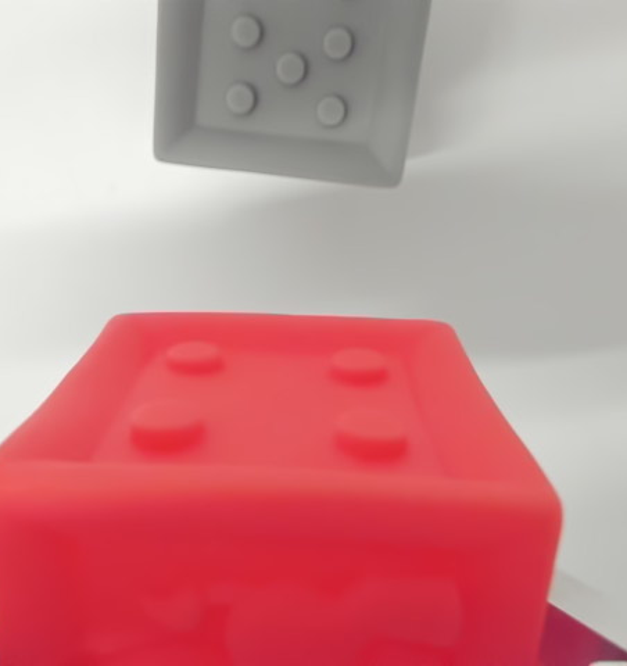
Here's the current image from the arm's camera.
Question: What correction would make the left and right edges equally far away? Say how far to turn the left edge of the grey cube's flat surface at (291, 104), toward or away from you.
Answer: Turn it 1° away from me

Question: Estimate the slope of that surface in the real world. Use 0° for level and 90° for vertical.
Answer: 3°

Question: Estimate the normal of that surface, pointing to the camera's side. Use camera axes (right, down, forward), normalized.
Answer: [0.05, 0.33, -0.94]

